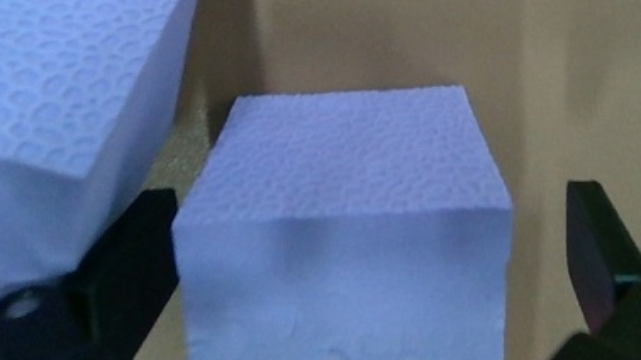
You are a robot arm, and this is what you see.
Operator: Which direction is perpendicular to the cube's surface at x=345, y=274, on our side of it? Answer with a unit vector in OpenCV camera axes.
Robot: [-0.07, 0.48, -0.87]
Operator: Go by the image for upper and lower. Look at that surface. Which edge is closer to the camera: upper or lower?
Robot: The upper edge.
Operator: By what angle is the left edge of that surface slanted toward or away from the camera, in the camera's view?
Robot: Away from the camera by 2 degrees.
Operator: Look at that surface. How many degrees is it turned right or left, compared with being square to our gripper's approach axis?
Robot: Right by 3 degrees.
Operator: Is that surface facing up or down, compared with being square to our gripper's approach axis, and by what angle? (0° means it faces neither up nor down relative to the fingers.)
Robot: Down by 3 degrees.
